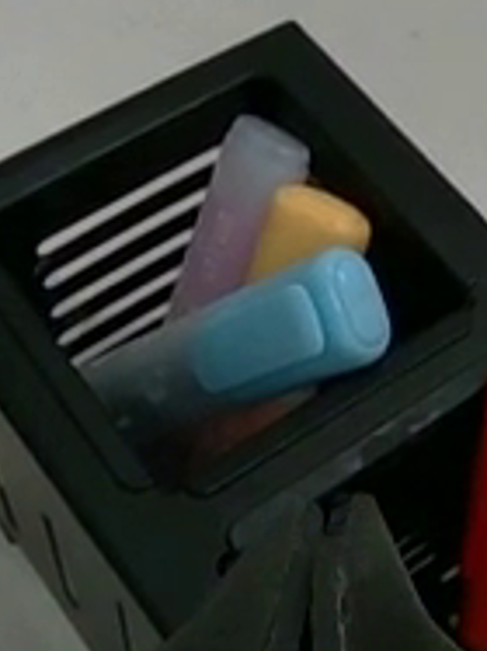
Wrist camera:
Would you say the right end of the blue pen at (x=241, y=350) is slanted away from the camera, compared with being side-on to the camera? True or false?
False

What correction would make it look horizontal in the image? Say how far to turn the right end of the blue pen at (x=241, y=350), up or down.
Turn it down by 21°

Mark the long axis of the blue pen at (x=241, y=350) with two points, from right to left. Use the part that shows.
(x=382, y=296) and (x=97, y=404)

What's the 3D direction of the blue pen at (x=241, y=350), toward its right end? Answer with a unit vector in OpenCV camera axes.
[0.65, -0.26, -0.71]

